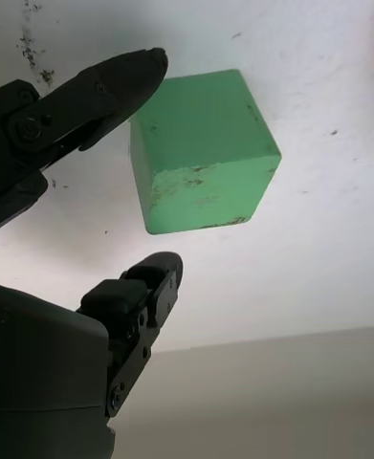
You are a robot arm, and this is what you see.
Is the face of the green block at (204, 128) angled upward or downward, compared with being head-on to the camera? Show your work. Normal (right, down, forward): [0.13, -0.49, -0.86]
Result: upward
